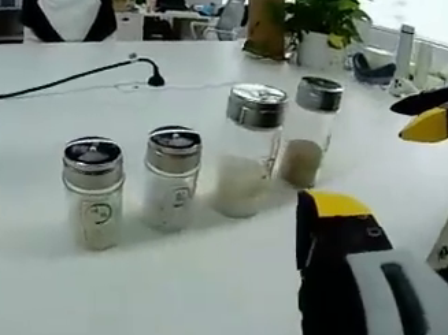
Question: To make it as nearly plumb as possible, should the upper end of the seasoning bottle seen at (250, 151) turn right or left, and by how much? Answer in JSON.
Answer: {"turn": "right", "degrees": 2}

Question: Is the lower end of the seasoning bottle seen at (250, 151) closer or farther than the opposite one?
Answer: farther

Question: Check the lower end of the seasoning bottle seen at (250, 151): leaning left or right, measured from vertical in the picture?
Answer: left

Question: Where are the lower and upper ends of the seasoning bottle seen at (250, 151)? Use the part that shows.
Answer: (235, 217) and (261, 84)

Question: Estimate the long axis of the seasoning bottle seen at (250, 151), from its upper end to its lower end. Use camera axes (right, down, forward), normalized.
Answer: (-0.13, 0.85, 0.50)

